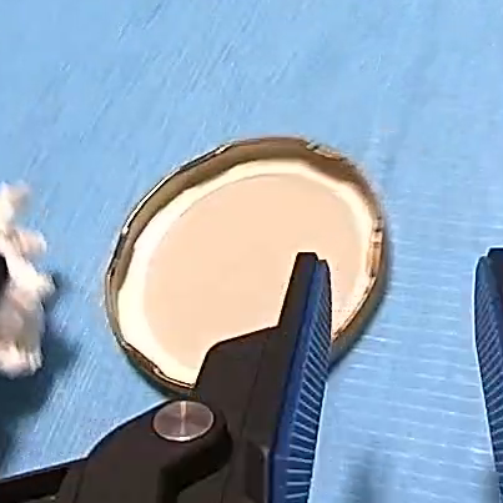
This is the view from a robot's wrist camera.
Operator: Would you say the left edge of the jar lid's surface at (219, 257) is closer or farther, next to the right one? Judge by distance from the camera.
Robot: Farther.
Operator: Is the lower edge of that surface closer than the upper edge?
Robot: Yes.
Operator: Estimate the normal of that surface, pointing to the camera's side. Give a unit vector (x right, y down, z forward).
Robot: x=-0.33, y=-0.52, z=-0.79
